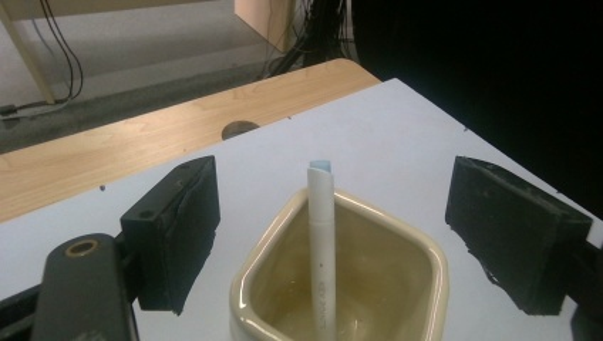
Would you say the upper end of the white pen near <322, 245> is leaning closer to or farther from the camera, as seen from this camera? closer
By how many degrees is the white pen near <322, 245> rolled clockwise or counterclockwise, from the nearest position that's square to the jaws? CCW by 3 deg
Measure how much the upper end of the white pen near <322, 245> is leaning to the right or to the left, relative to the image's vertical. left by 2 deg
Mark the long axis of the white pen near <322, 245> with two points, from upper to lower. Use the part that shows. <319, 160> and <326, 340>
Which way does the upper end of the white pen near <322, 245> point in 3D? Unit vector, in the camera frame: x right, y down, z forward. [-0.05, -0.98, -0.18]
